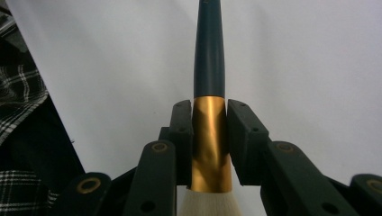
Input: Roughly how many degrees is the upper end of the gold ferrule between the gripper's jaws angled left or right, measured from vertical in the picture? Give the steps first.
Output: Ends: upper (x=207, y=97); lower (x=214, y=192)
Result: 4 degrees left.
